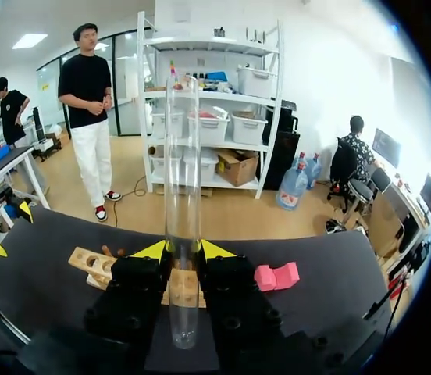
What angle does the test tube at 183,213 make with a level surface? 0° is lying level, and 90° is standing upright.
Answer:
46°.
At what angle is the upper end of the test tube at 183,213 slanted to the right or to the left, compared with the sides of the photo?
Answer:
0°.
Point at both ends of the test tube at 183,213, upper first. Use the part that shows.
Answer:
183,75 and 185,348
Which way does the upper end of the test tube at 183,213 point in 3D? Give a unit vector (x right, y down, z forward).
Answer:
[-0.03, -0.99, 0.13]
